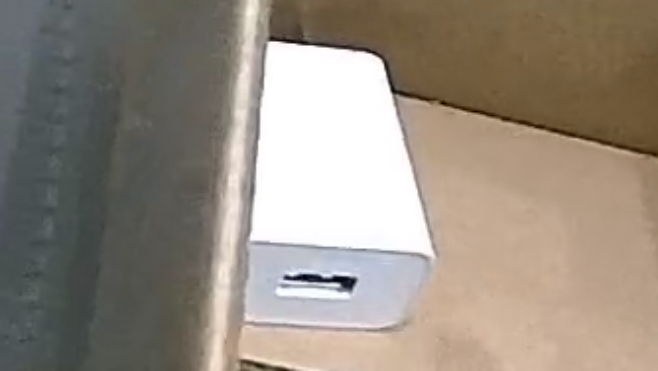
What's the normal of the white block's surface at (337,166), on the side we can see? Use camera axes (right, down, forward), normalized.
[0.26, -0.64, -0.72]
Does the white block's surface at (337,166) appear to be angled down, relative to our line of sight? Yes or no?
No.
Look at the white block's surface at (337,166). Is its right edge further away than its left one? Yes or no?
Yes.
